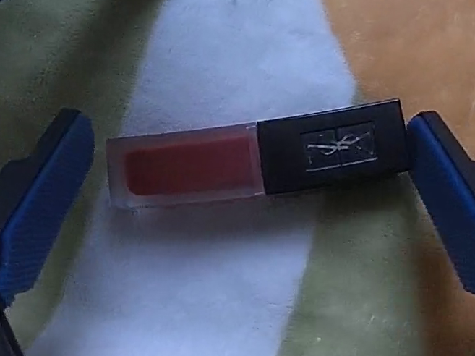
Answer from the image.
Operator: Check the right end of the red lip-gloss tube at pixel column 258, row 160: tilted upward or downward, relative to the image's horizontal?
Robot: up
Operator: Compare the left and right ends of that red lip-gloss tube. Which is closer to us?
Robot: right
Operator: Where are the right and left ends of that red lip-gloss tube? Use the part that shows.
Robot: column 406, row 132 and column 107, row 176
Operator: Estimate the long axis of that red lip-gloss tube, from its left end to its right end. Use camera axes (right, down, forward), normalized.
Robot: [0.98, -0.13, -0.18]
